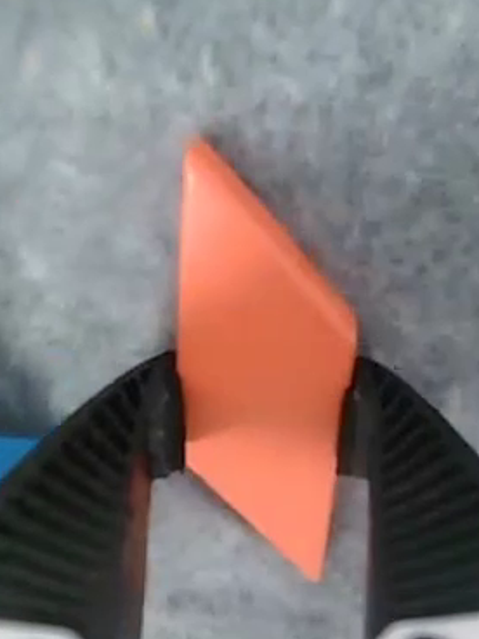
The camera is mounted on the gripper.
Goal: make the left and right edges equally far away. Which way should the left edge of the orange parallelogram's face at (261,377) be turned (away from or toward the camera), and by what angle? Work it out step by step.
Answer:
Normal (right, down, forward): x=-0.14, y=0.48, z=-0.87
Result: turn it toward the camera by 8 deg
